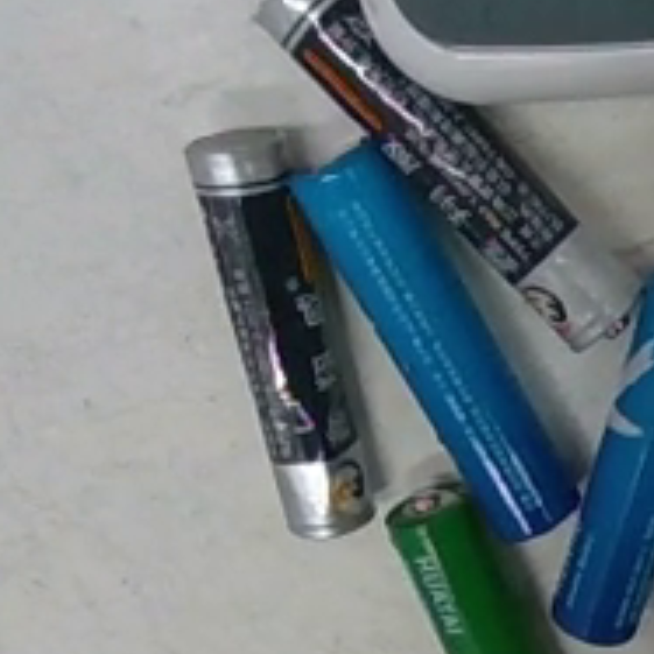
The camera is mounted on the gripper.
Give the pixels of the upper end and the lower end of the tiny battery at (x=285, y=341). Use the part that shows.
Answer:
(x=226, y=132) and (x=340, y=536)
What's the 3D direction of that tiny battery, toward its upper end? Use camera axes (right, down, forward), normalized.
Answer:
x=-0.22, y=-0.93, z=-0.30
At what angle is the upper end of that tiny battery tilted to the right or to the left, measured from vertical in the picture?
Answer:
16 deg to the left
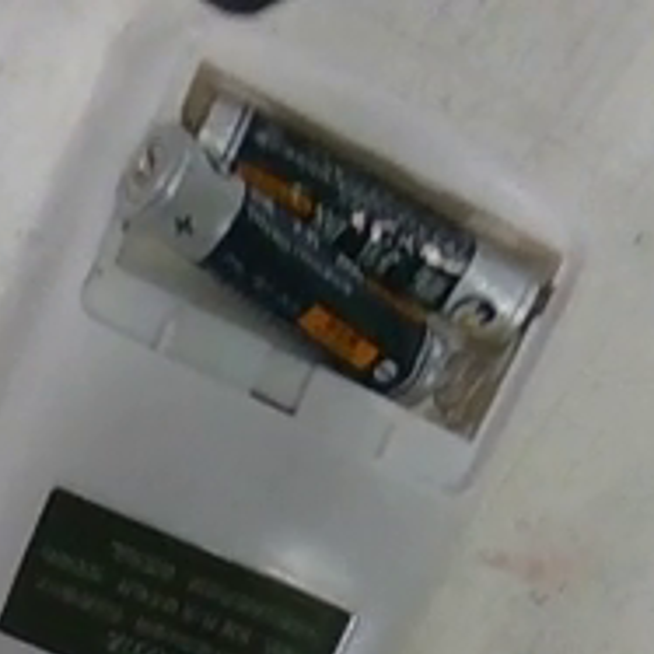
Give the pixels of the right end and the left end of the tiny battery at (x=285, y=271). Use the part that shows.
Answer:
(x=432, y=381) and (x=134, y=160)
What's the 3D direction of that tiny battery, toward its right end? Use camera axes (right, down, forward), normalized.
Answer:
x=0.78, y=0.57, z=0.24
